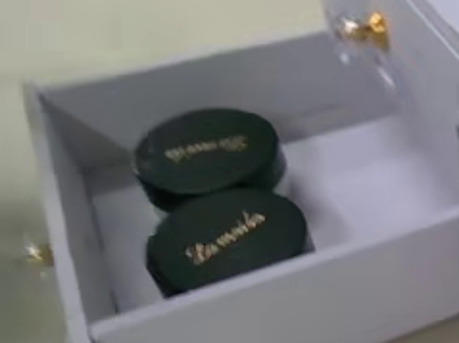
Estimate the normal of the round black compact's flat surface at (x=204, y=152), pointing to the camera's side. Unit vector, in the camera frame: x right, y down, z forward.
[-0.23, -0.74, -0.64]
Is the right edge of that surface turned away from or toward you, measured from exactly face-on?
toward me
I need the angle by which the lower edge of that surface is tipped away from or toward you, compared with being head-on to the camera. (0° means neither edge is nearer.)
51 degrees toward me
